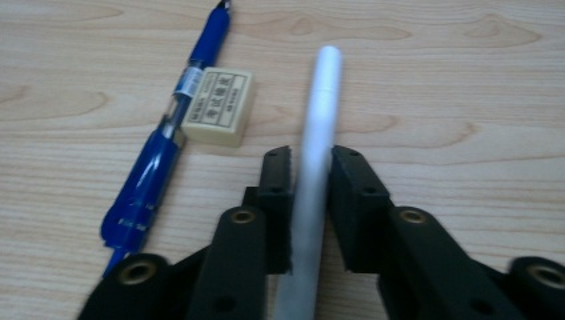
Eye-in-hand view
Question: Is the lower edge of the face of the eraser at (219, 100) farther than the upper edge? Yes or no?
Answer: No

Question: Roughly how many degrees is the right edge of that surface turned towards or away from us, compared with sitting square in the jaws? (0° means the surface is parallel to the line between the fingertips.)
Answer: 2° towards

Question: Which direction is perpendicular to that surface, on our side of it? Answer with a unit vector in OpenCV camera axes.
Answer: (-0.02, -0.47, -0.89)

